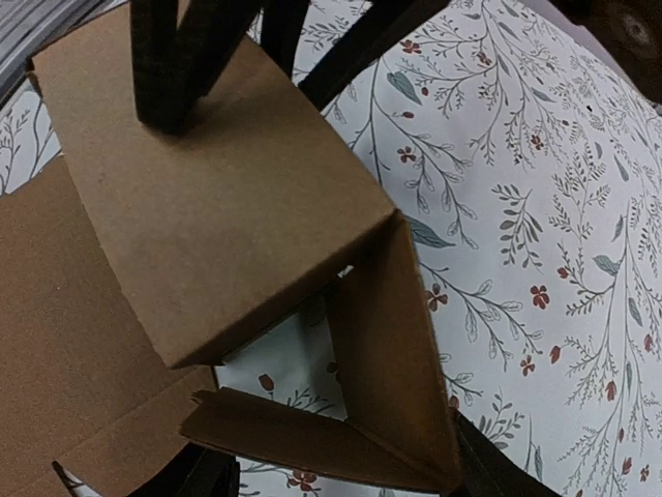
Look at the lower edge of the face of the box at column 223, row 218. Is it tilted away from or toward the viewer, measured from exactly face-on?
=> toward
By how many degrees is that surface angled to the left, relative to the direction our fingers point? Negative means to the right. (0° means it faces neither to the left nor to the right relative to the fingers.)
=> -10
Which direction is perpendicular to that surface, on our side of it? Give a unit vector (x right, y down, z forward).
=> [0.12, -0.22, -0.97]
